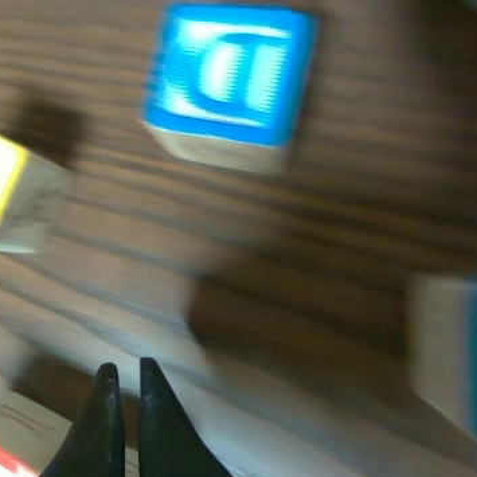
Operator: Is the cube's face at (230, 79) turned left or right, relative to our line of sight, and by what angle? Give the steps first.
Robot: Normal (right, down, forward): [-0.06, -0.07, -1.00]
Result: left by 6°
